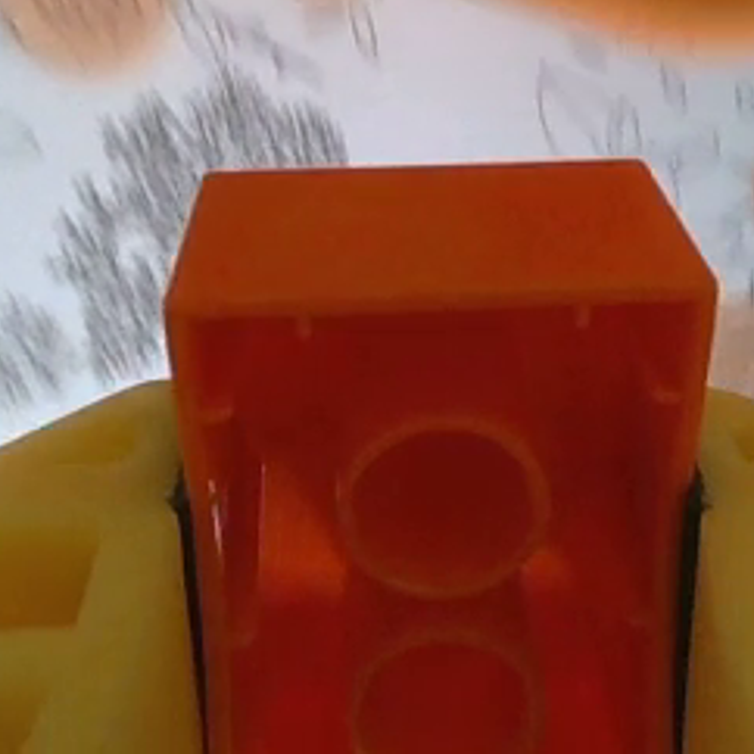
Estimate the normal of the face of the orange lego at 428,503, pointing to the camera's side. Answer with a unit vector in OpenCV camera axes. [0.06, 0.46, -0.89]
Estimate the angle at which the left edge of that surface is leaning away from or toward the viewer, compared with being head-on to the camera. 6° toward.
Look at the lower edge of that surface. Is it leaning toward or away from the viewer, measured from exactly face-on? Away.
